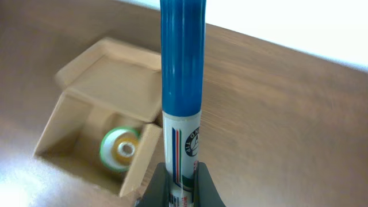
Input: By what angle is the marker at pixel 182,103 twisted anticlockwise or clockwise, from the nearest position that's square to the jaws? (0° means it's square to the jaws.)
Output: clockwise by 1 degree
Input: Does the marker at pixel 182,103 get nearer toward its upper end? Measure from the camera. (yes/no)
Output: yes
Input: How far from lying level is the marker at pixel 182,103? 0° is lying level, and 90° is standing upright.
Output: 32 degrees
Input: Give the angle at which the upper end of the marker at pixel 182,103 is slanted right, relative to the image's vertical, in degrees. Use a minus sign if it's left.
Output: 1
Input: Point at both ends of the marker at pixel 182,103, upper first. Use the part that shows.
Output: 184,0 and 180,206
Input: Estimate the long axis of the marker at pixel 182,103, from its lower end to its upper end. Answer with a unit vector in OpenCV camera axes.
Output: [0.02, -0.95, -0.32]
